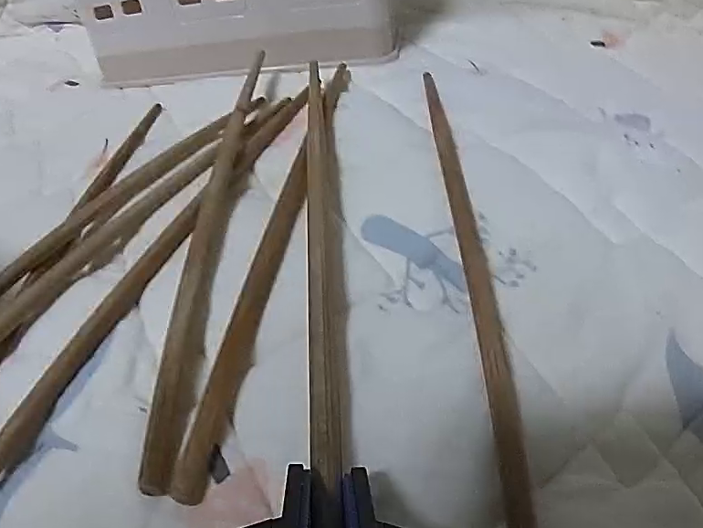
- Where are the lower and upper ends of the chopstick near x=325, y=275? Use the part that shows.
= x=332, y=490 and x=318, y=62
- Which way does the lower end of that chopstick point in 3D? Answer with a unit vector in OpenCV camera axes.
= (0.05, 0.69, -0.72)
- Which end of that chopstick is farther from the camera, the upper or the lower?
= The upper end.
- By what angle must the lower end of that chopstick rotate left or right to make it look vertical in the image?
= Turn it 2 deg left.
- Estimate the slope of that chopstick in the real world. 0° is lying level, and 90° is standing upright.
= 1 deg.
